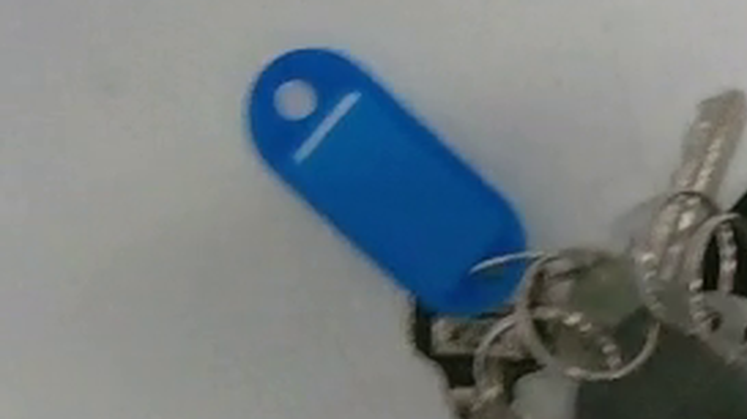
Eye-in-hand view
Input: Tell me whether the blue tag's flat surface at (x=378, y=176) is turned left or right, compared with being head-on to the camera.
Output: Left.
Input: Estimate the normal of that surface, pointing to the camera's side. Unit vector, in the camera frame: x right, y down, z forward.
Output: [-0.32, -0.10, -0.94]
